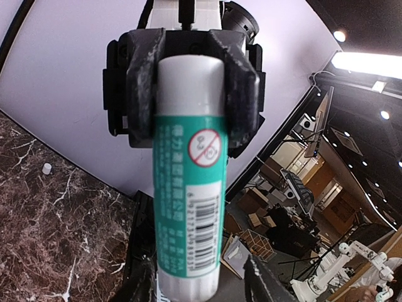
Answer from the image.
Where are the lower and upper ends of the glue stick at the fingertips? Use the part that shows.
(187, 301) and (192, 55)
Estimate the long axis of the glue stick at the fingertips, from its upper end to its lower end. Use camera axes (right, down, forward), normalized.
(-0.03, 0.99, 0.16)
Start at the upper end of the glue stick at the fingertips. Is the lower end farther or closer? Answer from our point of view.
farther
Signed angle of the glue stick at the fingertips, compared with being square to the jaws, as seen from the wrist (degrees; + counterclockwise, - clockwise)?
-3
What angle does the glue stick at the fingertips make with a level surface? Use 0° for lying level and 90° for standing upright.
54°
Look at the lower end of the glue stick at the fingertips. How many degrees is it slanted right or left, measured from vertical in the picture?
1° left
